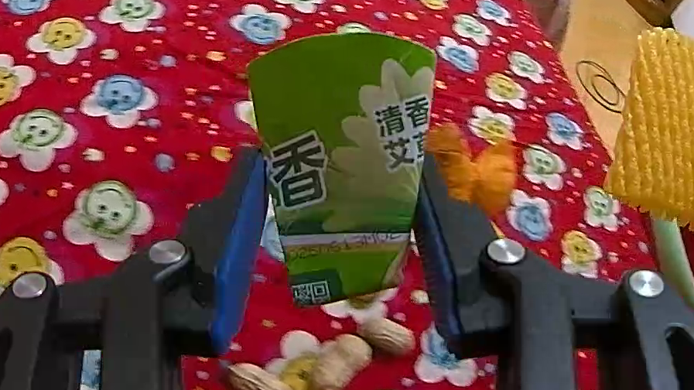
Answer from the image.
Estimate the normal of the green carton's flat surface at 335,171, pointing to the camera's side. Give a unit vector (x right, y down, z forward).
[-0.22, 0.13, -0.97]
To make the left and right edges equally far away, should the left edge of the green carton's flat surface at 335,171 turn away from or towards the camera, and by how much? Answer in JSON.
{"turn": "towards", "degrees": 14}
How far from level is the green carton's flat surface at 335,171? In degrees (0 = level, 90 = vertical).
49°.
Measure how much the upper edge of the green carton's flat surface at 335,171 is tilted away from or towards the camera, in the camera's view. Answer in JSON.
{"direction": "towards", "degrees": 5}
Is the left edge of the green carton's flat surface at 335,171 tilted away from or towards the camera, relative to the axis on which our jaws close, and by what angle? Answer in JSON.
{"direction": "away", "degrees": 14}
